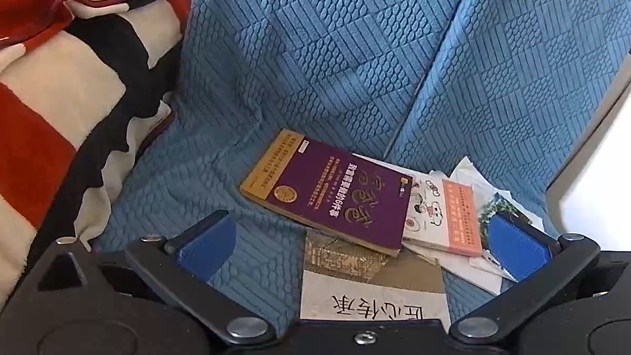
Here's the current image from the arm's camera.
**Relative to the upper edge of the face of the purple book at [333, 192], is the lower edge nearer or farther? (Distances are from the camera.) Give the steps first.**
Normal (right, down, forward): (0.24, -0.66, -0.71)
Result: nearer

